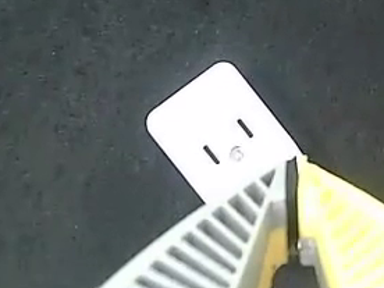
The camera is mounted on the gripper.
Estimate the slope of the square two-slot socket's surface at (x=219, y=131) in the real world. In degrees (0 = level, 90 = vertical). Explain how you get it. Normal (right, down, forward): (-0.15, -0.22, -0.96)
Up: (-0.07, -0.20, -0.98)
Result: 5°
